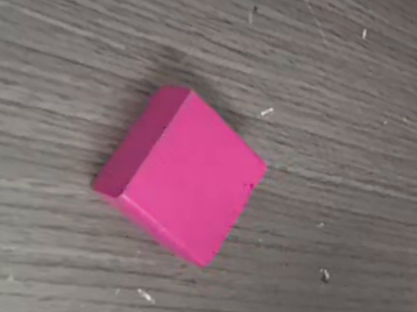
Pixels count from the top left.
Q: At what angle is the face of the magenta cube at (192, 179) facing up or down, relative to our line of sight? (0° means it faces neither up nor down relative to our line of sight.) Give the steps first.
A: Normal (right, down, forward): (0.53, 0.11, -0.84)
Result: down by 9°
